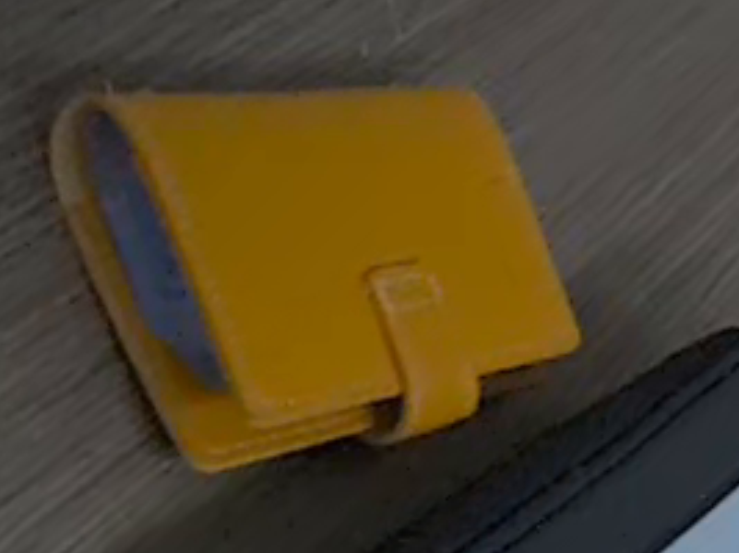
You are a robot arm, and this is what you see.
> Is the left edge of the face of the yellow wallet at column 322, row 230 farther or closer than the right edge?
Closer.
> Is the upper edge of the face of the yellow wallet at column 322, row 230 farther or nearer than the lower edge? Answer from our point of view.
Farther.
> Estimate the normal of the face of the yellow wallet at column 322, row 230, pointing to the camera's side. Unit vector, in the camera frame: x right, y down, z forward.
[0.64, -0.38, -0.67]
